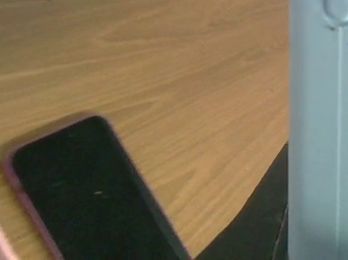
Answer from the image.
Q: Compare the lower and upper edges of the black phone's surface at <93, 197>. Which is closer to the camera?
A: The lower edge.
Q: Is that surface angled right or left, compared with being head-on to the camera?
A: Right.
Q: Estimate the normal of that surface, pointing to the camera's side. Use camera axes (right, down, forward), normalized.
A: (0.53, -0.38, -0.76)
